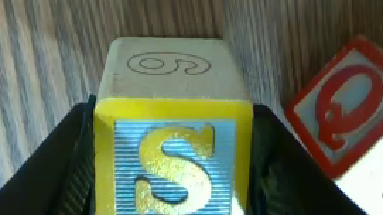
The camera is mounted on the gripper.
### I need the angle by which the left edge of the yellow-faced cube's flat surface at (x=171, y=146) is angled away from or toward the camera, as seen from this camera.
3 degrees toward

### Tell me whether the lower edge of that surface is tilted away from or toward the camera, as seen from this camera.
away

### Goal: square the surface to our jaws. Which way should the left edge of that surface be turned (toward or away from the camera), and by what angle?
turn it 3 degrees away from the camera

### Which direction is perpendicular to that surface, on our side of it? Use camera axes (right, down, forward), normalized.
[0.09, 0.46, -0.88]

